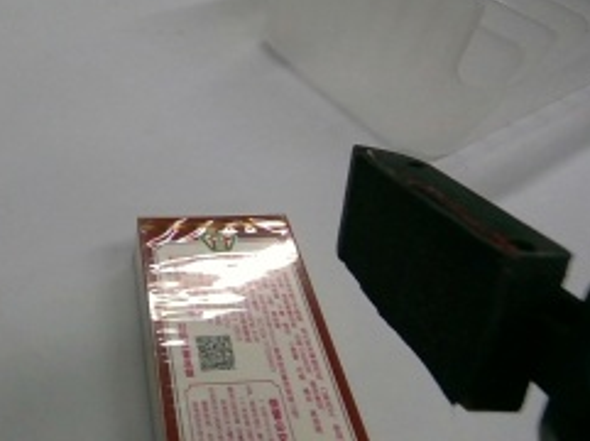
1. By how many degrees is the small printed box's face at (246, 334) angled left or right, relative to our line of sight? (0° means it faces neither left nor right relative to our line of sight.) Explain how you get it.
Normal (right, down, forward): x=0.28, y=-0.62, z=-0.73
Result: right by 15 degrees
